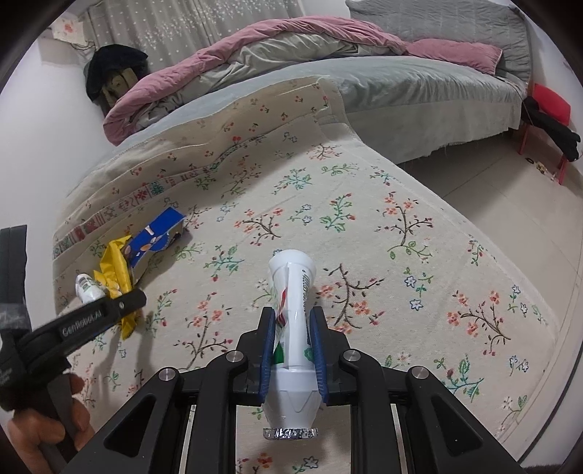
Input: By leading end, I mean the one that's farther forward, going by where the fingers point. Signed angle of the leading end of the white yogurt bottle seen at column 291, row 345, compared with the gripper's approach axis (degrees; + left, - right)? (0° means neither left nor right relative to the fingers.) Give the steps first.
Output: Ends: upper column 290, row 249; lower column 293, row 439
Axis, lower to upper (right, down, forward): x=-0.01, y=-0.54, z=0.84
Fingers: x=0.00, y=-0.17, z=0.99
Result: 1
